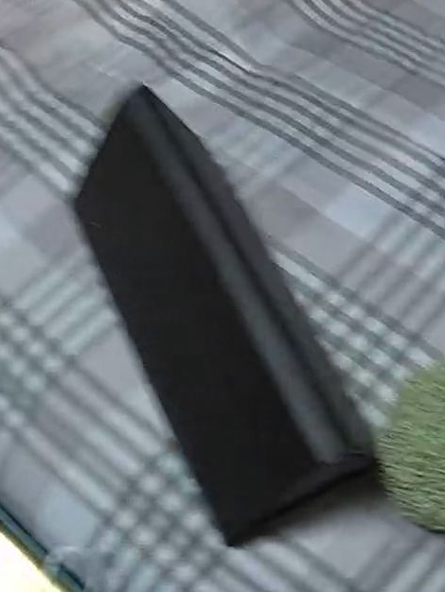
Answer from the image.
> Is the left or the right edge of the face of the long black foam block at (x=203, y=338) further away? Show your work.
Normal (right, down, forward): (-0.78, 0.07, -0.62)
Result: Left
